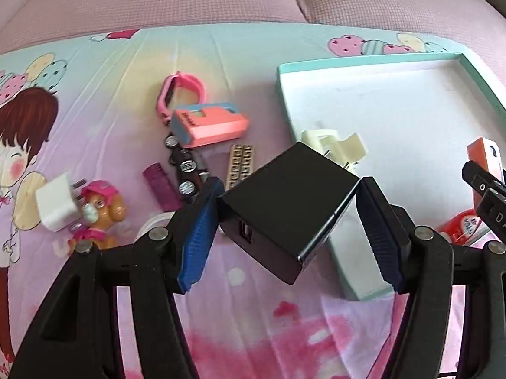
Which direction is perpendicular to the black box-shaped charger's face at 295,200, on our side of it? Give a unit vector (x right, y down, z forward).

[0.05, -0.63, -0.78]

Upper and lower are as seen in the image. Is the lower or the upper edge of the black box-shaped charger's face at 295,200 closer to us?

lower

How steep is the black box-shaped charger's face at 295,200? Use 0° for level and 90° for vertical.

18°

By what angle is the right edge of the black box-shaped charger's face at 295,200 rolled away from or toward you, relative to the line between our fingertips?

away by 7°

